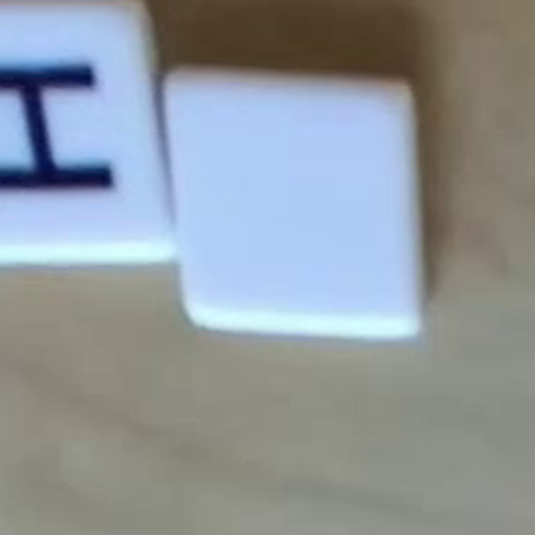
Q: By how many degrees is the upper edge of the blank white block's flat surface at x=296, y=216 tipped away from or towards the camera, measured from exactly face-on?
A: 8° towards the camera.
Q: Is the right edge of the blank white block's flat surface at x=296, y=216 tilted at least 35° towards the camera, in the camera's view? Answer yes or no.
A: No.
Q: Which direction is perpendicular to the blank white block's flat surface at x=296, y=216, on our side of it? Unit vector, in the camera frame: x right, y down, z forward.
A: x=-0.28, y=0.16, z=-0.95
